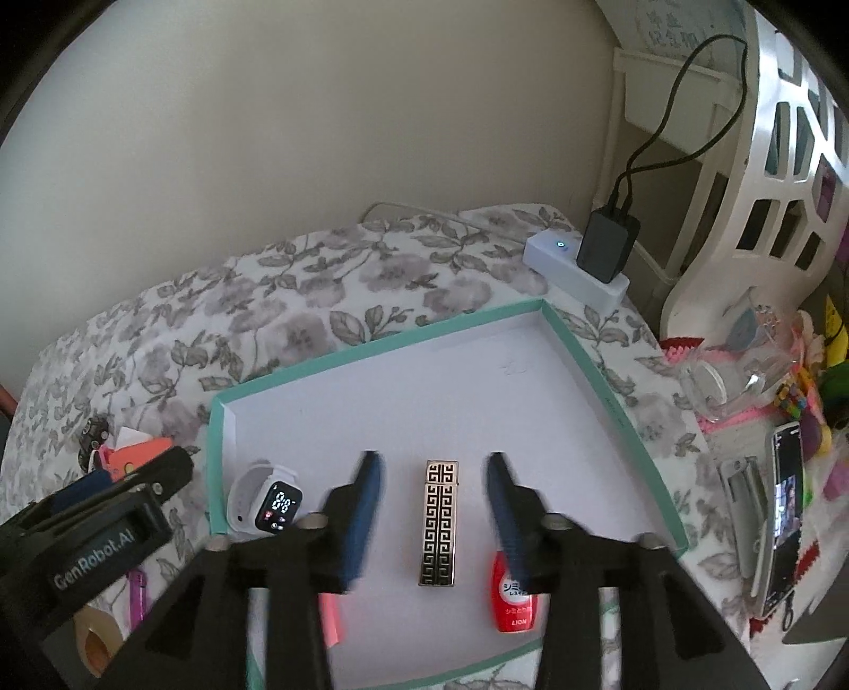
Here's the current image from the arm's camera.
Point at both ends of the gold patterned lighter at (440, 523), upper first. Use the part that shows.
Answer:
(443, 460) and (437, 586)
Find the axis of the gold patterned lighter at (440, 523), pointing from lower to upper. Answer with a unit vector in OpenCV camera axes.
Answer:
x=0.06, y=-0.78, z=0.63
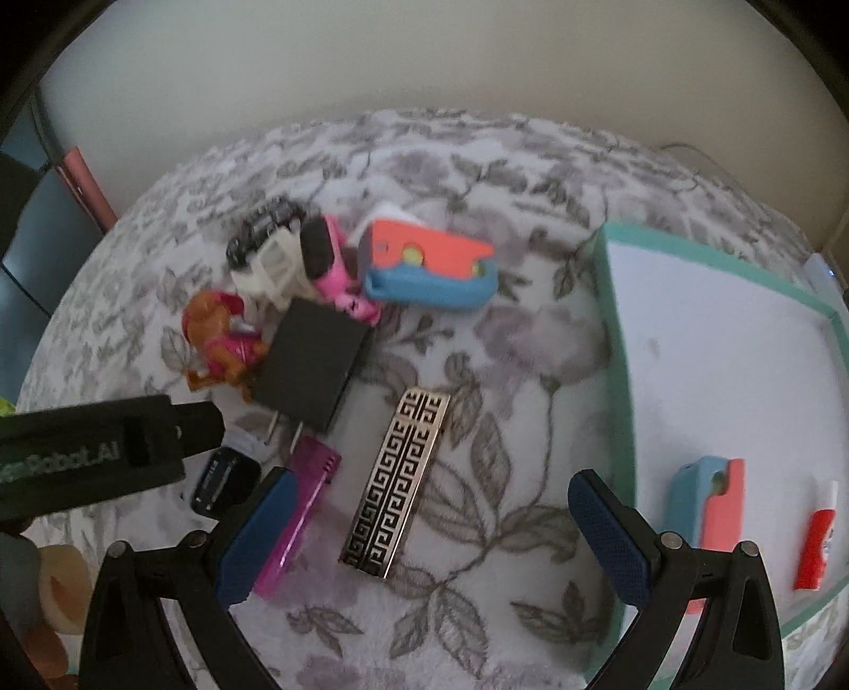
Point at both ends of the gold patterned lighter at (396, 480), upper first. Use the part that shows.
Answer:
(428, 387) and (363, 572)
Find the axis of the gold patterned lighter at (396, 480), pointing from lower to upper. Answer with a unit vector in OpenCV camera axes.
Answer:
x=0.32, y=-0.83, z=0.46
